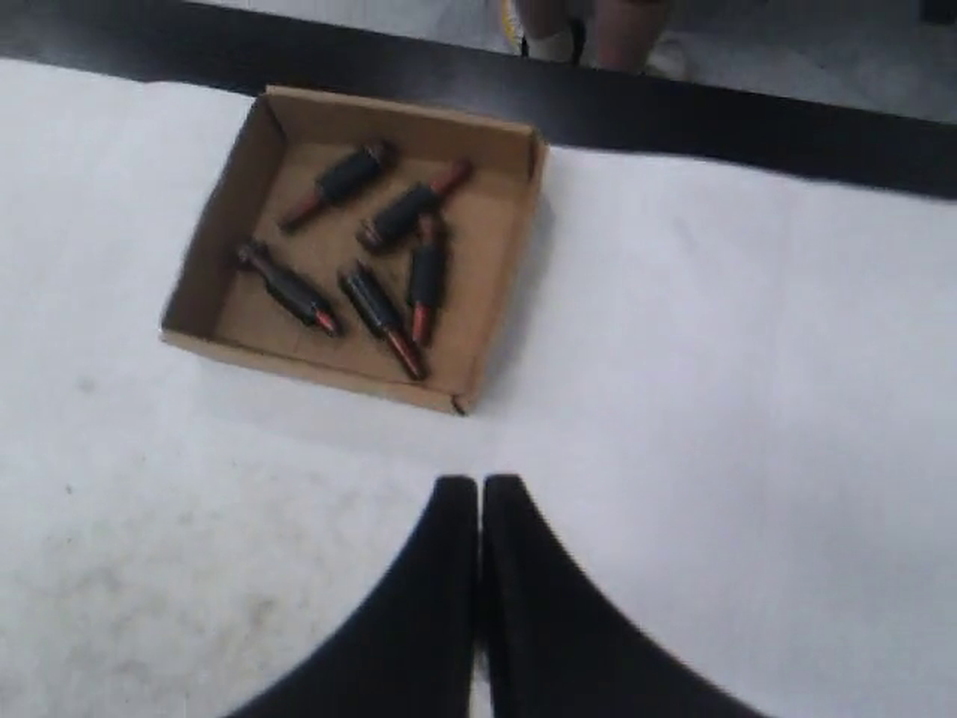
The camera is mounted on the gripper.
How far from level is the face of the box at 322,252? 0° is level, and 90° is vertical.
1 degree.

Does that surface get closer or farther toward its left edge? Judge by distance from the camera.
Farther.

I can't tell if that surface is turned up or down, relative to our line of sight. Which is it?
Up.

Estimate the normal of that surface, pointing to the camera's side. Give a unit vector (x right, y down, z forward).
x=-0.10, y=-0.29, z=-0.95

